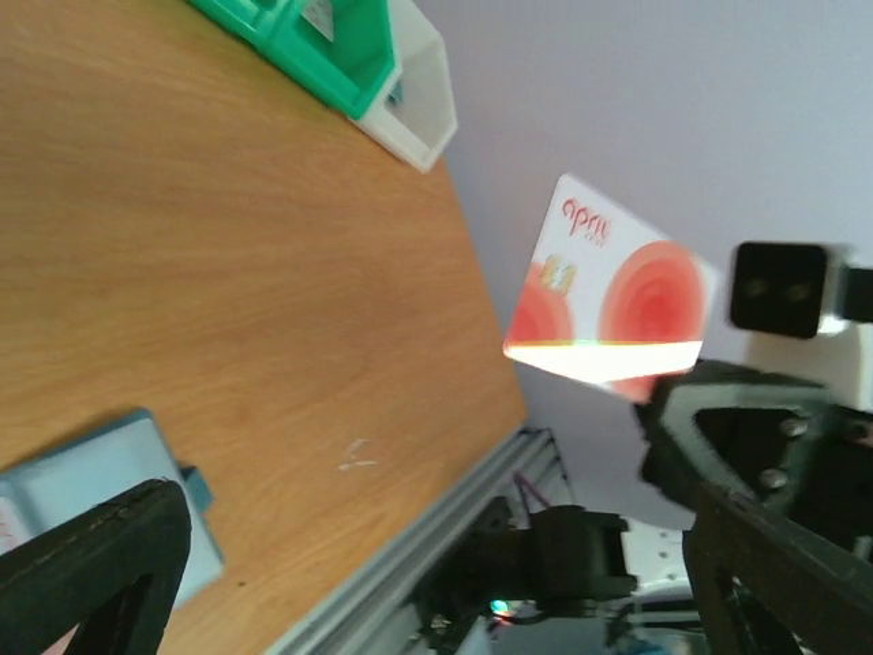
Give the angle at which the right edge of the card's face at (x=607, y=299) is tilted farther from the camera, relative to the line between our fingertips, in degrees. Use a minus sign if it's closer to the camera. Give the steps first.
Normal (right, down, forward): [0.48, 0.17, -0.86]
Line between the fingertips: [1.00, 0.01, -0.01]
Result: 29
